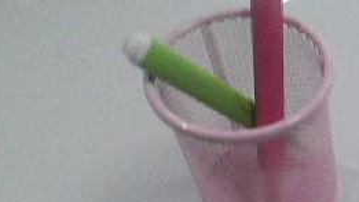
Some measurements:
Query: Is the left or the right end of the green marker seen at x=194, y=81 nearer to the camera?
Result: The left end.
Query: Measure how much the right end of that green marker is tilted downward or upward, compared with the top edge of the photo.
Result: Downward by 30°.
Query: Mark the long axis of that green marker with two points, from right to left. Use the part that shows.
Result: x=259, y=118 and x=124, y=40
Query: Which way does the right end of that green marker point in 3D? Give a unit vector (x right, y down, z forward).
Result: (0.76, 0.39, 0.52)
